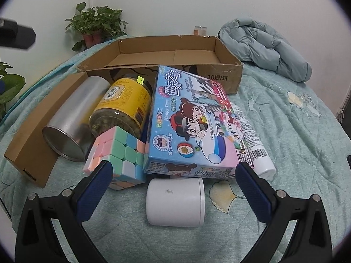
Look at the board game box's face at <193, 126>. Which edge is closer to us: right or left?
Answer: left
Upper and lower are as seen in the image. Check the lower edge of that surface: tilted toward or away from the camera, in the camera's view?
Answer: toward
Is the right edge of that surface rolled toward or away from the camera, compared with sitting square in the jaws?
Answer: away
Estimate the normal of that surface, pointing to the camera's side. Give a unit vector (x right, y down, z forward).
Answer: x=0.32, y=-0.62, z=-0.72
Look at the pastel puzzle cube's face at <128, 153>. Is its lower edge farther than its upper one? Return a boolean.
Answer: false
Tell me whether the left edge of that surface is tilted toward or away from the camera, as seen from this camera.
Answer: toward
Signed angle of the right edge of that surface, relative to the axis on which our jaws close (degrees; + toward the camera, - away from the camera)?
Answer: -53
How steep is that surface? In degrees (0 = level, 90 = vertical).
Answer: 54°
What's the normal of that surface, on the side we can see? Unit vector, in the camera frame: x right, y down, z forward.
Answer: x=0.81, y=-0.39, z=-0.44
